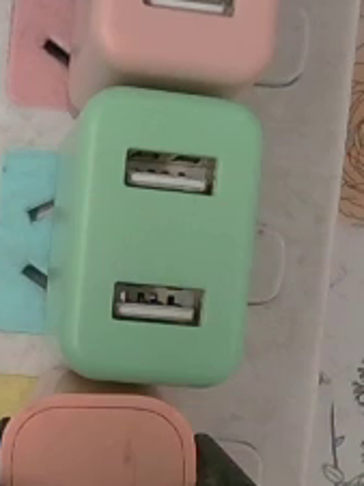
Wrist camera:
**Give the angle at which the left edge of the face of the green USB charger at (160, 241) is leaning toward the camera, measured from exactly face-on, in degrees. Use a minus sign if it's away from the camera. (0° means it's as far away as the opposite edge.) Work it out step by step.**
Normal (right, down, forward): (0.18, -0.05, -0.98)
Result: 9

